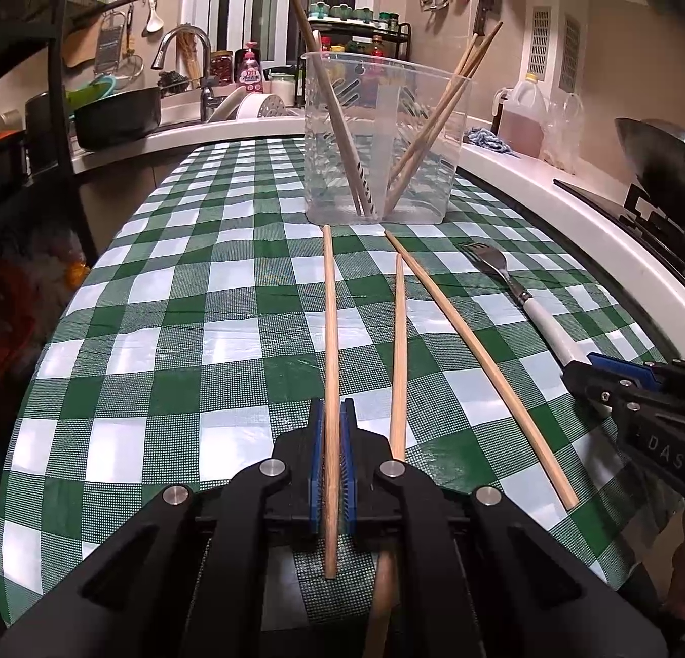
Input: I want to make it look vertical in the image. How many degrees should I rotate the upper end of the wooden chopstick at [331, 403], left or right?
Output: 0°
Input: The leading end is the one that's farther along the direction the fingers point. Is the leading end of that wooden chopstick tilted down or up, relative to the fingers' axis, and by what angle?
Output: up by 28°
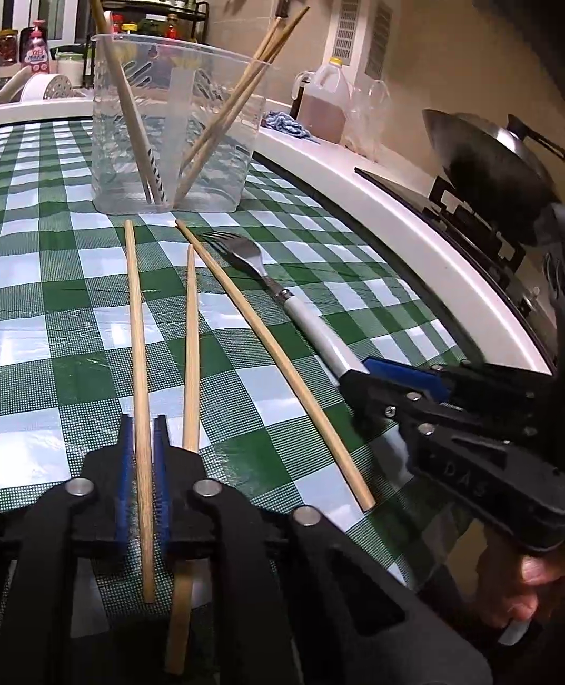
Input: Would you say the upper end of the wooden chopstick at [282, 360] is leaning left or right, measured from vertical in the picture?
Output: left
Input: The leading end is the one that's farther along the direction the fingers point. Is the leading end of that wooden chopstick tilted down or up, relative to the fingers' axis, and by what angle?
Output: up by 34°
